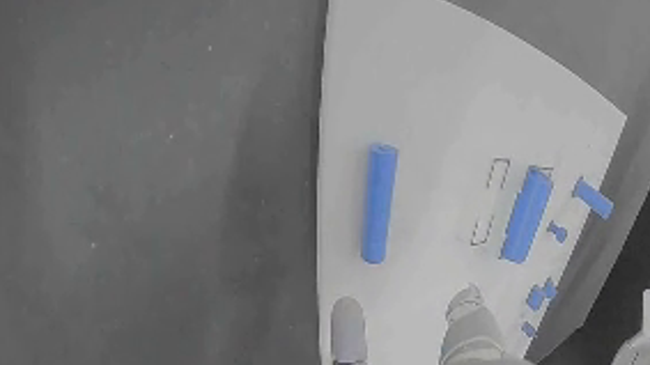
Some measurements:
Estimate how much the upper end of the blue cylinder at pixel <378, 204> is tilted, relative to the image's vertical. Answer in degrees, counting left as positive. -6
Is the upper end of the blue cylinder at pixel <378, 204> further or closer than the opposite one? Closer
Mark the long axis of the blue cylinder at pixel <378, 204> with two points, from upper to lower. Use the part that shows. <385, 145> and <371, 263>
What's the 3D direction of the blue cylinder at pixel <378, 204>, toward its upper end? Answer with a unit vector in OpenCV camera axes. (0.02, -0.92, -0.40)
